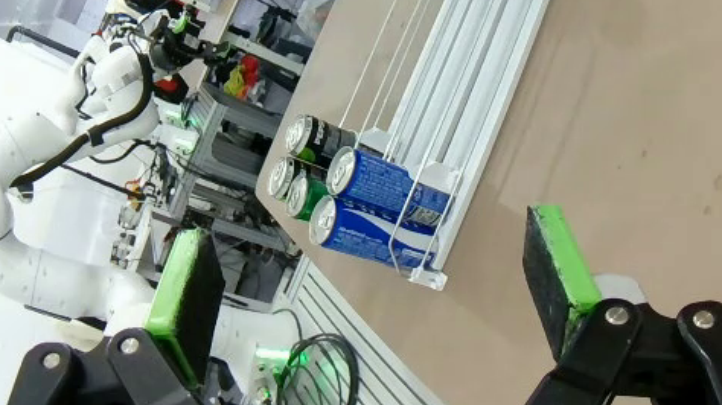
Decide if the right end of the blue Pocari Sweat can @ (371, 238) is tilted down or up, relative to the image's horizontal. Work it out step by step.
Ends: right (433, 258); left (310, 217)
Result: down

